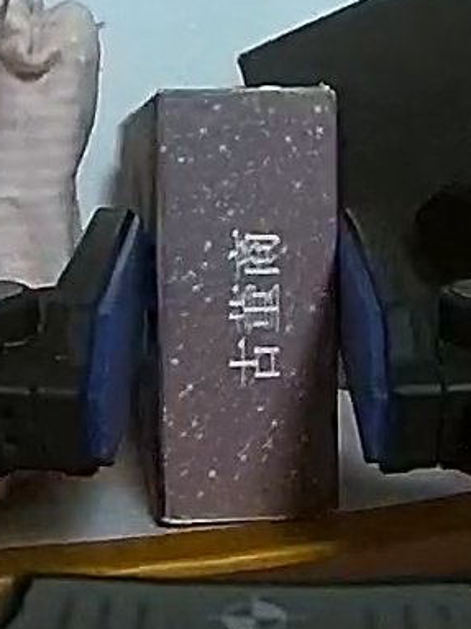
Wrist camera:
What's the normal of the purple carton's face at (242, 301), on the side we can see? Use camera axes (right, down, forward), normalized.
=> x=0.12, y=0.03, z=-0.99
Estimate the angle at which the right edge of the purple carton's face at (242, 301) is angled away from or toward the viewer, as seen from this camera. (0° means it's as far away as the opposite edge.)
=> Away by 7°
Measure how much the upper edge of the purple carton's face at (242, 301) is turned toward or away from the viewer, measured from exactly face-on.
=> Toward by 1°
